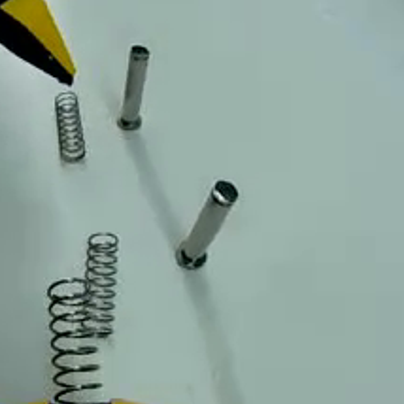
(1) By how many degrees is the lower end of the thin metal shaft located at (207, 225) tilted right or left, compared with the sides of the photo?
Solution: Left by 28 degrees
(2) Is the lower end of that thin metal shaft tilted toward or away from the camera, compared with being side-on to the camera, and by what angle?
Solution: Away by 54 degrees
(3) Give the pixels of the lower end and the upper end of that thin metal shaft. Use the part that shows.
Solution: (184, 267) and (229, 183)
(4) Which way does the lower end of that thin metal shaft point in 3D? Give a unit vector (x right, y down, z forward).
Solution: (-0.28, 0.58, 0.77)
